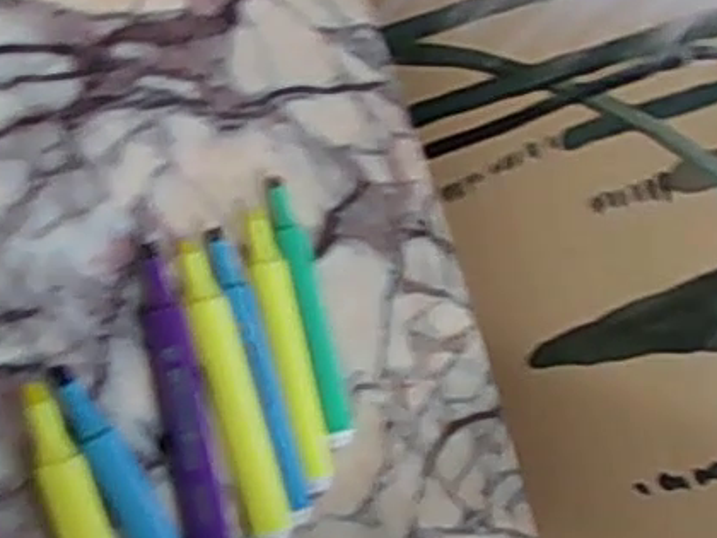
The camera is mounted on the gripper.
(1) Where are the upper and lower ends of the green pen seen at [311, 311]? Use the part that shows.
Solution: [275, 179] and [347, 443]
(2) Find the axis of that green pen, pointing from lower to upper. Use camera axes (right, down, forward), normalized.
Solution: (-0.27, -0.95, 0.15)
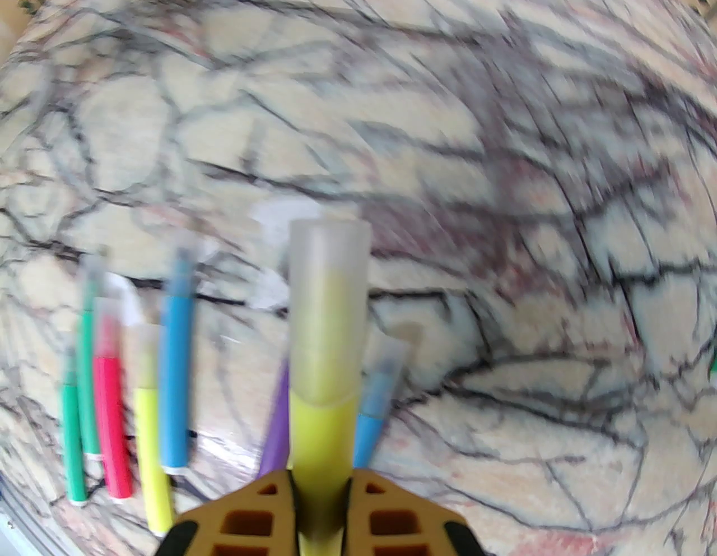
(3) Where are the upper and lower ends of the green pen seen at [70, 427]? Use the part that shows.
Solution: [71, 347] and [78, 505]
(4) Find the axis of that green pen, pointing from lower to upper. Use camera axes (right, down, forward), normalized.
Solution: (0.11, -0.99, 0.12)
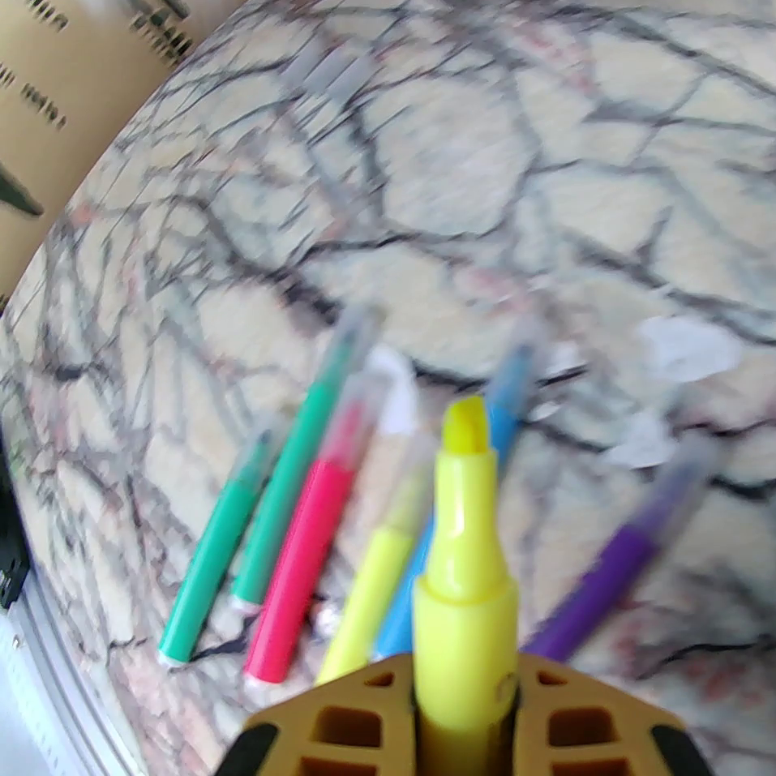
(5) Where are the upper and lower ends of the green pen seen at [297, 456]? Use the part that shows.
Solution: [365, 303] and [238, 608]
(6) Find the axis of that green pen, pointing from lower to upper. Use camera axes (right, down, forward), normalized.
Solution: (0.38, -0.90, 0.22)
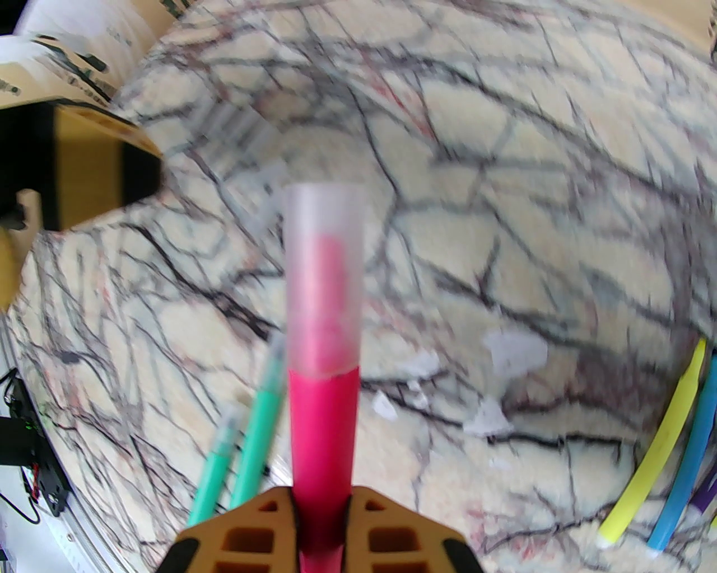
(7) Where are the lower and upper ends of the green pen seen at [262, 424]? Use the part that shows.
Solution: [239, 511] and [286, 334]
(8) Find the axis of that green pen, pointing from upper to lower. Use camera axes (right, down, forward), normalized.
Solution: (-0.23, 0.94, -0.25)
